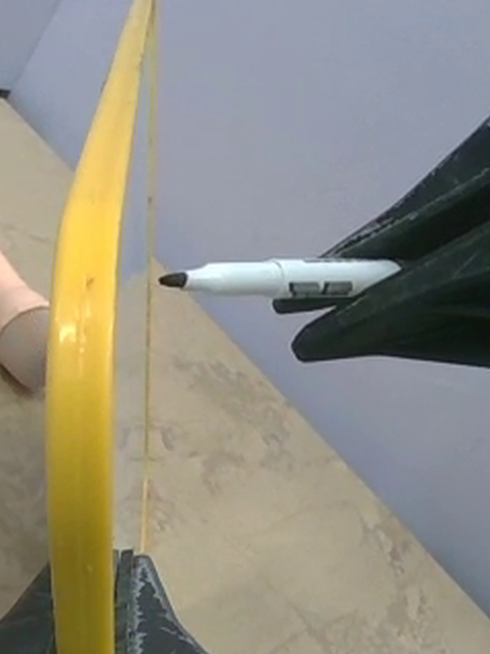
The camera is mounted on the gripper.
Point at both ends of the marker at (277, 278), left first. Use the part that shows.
(160, 280) and (398, 276)

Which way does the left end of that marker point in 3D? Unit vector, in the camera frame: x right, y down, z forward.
[-0.76, 0.04, -0.65]

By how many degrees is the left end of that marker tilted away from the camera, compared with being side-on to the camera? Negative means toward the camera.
-44

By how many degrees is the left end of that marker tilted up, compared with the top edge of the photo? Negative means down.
-1

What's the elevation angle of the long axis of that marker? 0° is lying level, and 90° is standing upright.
16 degrees

